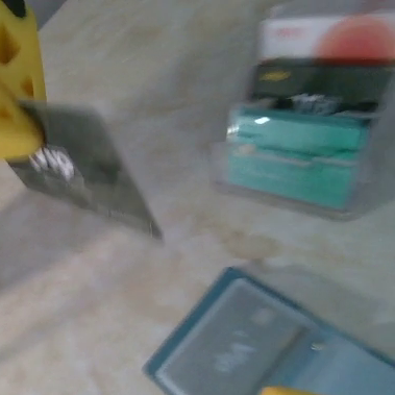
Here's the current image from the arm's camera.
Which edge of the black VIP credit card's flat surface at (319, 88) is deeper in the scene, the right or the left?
the left edge
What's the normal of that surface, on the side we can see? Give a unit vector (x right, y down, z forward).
[-0.52, 0.14, -0.85]
